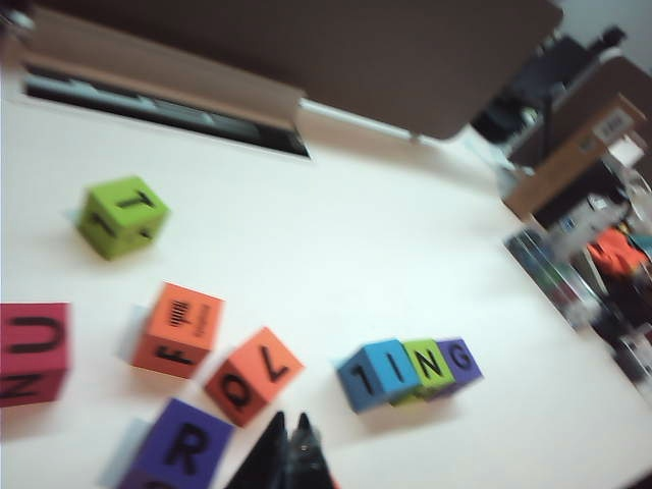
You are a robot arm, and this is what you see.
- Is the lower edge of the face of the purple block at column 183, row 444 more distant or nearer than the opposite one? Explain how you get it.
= Normal (right, down, forward): (0.49, -0.62, -0.61)
Result: nearer
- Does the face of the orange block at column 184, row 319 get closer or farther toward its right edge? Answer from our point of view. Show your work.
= Normal (right, down, forward): (0.50, -0.61, -0.61)
Result: farther
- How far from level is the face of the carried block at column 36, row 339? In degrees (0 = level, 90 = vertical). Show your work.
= Normal (right, down, forward): (0.50, -0.61, -0.61)
Up: (0.50, -0.62, -0.60)
Result: 1 deg
